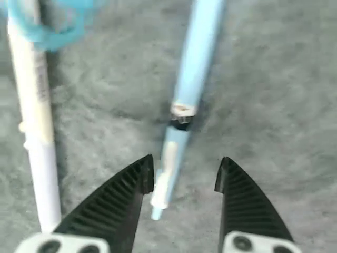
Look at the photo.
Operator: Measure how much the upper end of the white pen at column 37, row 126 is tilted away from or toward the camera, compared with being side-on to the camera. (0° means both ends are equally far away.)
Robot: 29° toward
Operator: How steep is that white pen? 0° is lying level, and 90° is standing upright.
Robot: 1°
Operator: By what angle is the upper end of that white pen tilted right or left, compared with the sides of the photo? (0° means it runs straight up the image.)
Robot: 8° left
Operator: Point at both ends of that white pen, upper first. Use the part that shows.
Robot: column 22, row 16 and column 52, row 231
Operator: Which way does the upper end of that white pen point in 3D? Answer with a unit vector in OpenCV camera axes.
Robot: x=0.10, y=-0.90, z=-0.42
